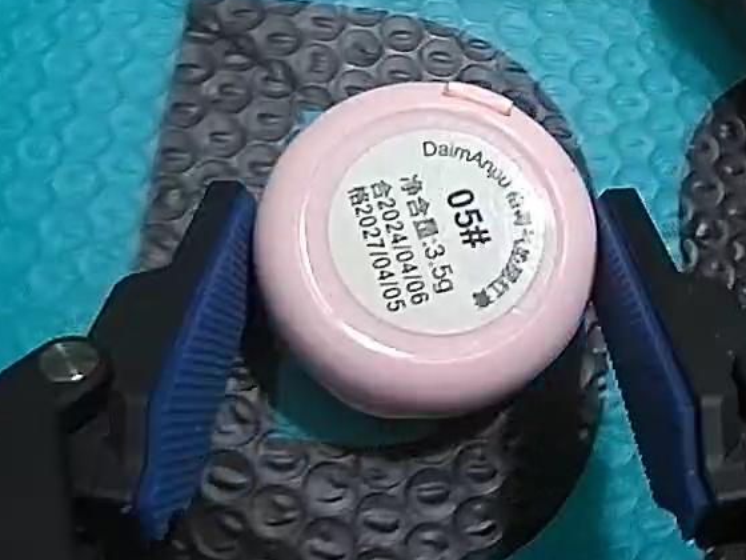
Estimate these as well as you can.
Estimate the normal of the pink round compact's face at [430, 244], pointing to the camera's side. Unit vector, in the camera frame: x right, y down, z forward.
x=-0.04, y=-0.28, z=-0.96

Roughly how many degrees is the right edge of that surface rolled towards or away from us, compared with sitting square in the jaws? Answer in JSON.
{"direction": "none", "degrees": 0}

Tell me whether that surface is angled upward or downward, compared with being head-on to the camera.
up

